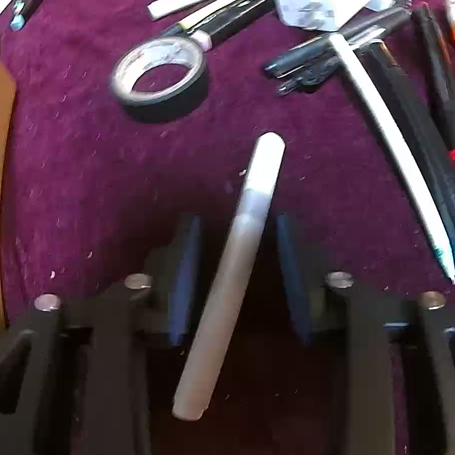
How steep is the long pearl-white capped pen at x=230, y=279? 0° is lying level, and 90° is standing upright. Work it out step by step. Ends: lower x=185, y=421; upper x=271, y=132
Axis, upper to lower (right, down, forward): [-0.28, 0.89, -0.36]
Up: [-0.12, -0.31, -0.94]
Result: 5°.
